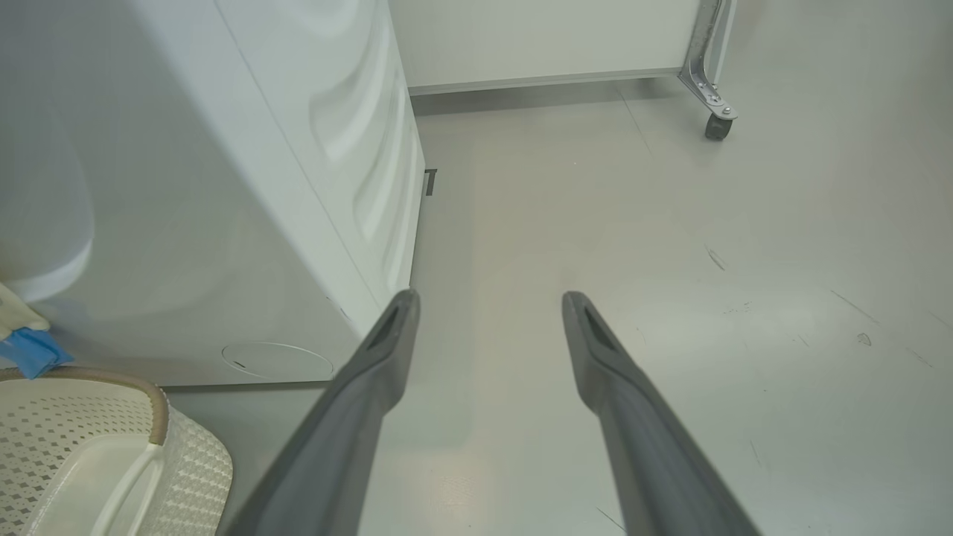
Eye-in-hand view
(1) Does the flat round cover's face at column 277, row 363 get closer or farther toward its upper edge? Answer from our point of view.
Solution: closer
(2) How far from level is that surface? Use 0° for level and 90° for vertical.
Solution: 88°
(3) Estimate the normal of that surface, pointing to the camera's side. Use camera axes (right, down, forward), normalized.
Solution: [0.02, 0.79, -0.61]
